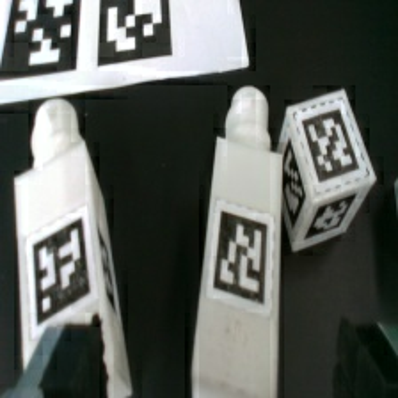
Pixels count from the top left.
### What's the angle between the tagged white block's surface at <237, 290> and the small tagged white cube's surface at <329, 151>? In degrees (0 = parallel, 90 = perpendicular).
3 deg.

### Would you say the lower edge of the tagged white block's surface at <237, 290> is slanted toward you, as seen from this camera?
Yes.

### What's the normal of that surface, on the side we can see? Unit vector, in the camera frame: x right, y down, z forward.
x=-0.02, y=-0.52, z=-0.86

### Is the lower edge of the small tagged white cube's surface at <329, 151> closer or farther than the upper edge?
Closer.

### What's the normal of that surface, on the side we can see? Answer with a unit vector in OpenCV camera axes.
x=0.02, y=-0.48, z=-0.88

